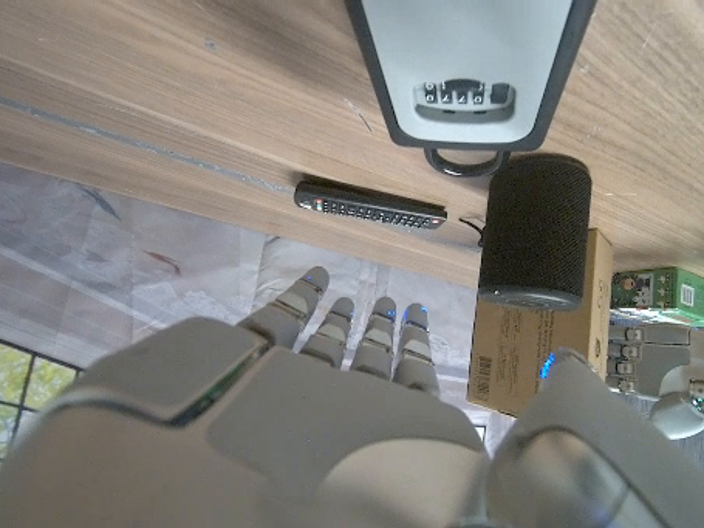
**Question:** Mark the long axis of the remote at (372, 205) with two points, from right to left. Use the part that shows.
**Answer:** (445, 220) and (295, 189)

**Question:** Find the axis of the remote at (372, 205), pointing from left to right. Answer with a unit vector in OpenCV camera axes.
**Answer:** [0.99, 0.15, 0.06]

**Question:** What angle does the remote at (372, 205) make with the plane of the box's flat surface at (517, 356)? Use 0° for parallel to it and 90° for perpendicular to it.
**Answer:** 57 degrees

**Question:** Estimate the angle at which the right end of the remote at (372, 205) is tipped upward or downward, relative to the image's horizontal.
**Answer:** down by 12 degrees

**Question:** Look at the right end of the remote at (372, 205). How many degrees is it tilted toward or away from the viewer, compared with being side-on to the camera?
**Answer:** away by 6 degrees

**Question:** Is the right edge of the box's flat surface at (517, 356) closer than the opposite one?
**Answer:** yep

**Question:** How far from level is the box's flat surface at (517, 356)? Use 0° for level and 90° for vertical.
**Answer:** 90 degrees

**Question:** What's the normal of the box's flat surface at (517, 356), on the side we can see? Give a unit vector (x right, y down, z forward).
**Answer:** [-0.77, -0.24, -0.59]

